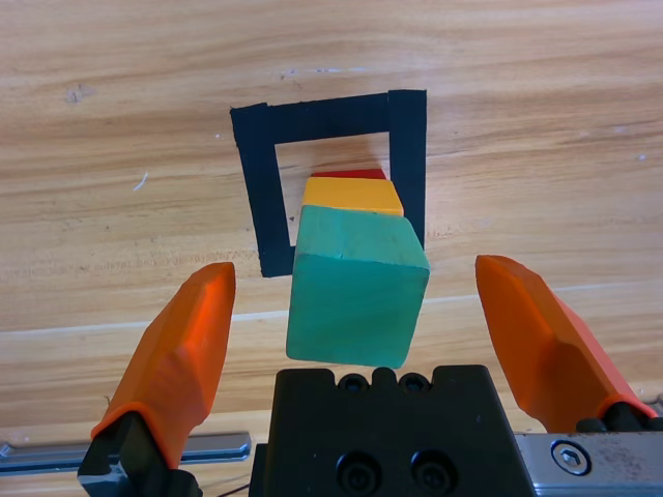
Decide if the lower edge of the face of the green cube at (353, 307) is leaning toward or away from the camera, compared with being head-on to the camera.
Away.

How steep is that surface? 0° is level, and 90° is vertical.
4°.

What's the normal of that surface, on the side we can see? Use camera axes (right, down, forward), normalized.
(-0.03, 0.40, -0.92)

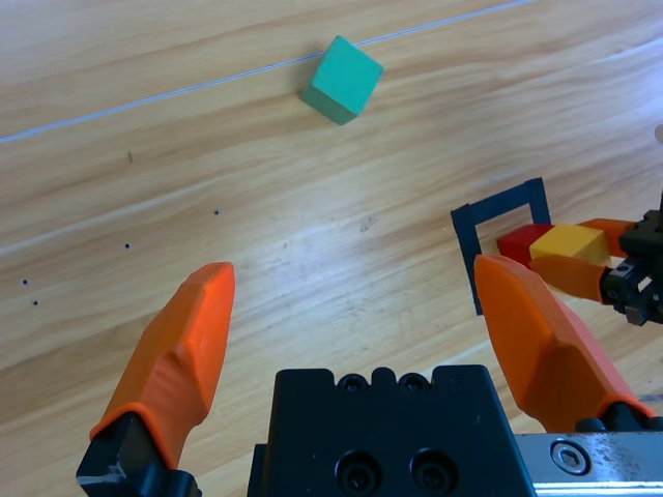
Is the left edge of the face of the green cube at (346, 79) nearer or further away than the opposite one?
Nearer.

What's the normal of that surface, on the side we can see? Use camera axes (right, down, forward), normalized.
(0.25, 0.11, -0.96)

